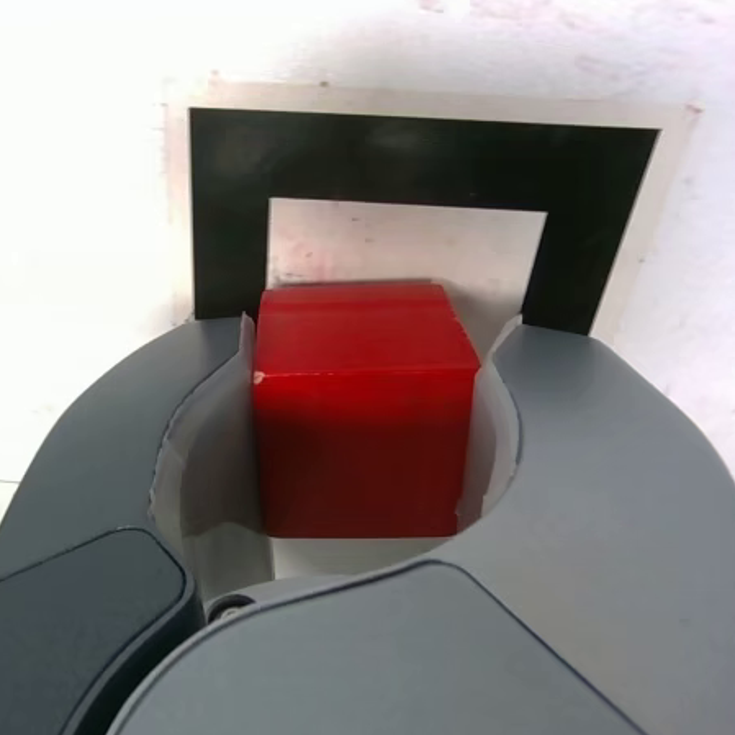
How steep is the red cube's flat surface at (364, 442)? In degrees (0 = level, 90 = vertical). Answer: 7°.
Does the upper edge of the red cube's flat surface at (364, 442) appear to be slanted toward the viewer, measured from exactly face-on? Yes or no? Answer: Yes.
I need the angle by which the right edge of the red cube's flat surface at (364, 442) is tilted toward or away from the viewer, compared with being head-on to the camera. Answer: Away by 6°.
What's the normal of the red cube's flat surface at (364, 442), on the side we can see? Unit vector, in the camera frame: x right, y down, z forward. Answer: [0.09, 0.42, -0.90]
